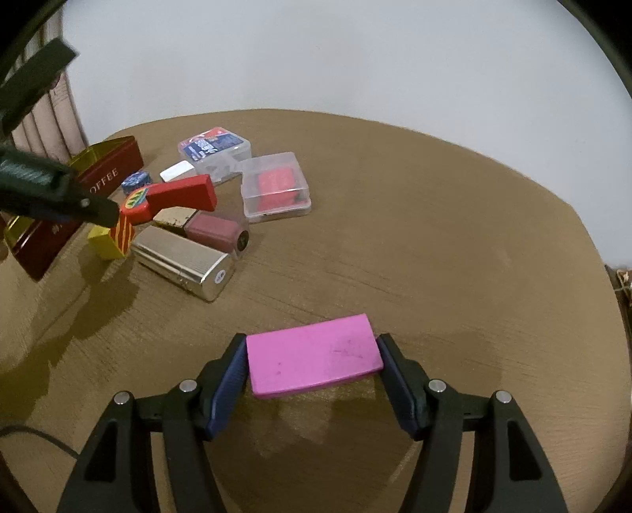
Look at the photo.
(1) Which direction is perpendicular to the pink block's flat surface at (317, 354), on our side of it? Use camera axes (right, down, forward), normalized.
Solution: (0.03, -0.67, -0.74)
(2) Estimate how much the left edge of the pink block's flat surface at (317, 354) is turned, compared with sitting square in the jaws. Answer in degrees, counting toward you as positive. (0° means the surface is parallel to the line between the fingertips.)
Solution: 1
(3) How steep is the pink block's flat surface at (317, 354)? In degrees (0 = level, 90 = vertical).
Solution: 2 degrees
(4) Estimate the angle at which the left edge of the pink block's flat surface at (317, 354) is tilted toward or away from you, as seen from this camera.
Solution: 2 degrees toward
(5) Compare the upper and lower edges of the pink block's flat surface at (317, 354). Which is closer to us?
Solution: Lower
